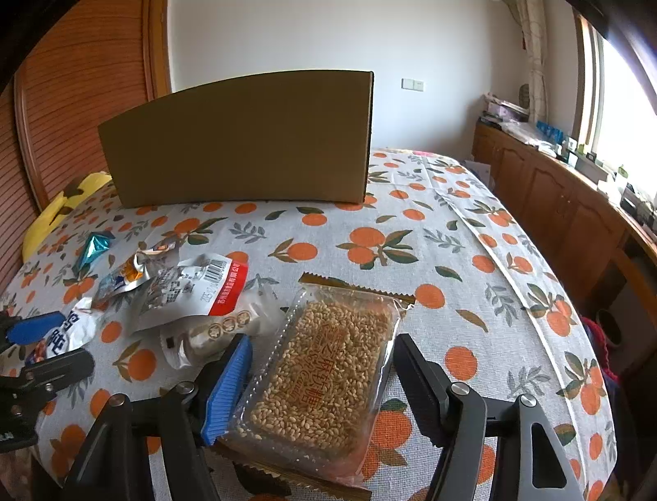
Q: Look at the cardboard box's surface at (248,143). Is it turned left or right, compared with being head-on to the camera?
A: left
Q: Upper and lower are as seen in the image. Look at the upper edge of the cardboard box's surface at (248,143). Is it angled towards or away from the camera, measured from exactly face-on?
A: towards
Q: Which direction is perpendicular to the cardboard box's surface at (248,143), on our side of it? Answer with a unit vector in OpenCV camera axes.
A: [-0.07, 0.66, -0.75]
